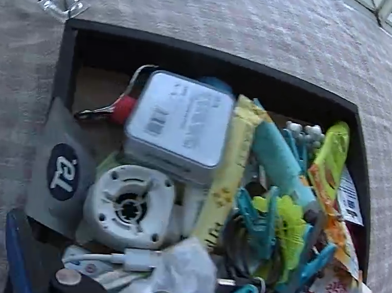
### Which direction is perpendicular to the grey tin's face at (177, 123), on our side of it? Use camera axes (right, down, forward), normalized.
x=0.22, y=-0.55, z=-0.81

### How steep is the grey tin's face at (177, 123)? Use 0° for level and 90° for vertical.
18°

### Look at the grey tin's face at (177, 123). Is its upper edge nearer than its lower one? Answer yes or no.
no

